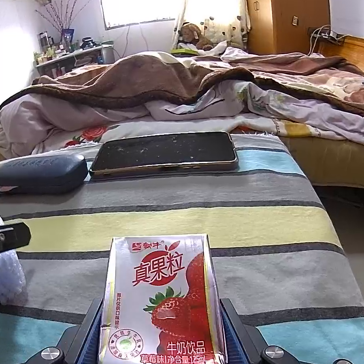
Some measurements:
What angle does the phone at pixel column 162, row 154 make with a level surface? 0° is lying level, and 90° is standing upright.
0°
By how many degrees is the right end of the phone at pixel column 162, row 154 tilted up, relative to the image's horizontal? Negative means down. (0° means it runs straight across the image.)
5
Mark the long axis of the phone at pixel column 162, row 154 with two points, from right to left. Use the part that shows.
column 237, row 150 and column 88, row 163
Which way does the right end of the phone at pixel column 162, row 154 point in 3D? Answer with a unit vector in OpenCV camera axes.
x=1.00, y=-0.07, z=-0.03
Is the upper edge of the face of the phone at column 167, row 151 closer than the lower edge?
no
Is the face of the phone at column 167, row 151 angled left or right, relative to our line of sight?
left
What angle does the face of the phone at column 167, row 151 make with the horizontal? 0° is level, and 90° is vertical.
4°
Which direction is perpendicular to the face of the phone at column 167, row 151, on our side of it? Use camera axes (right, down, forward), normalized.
x=-0.07, y=-0.78, z=-0.62
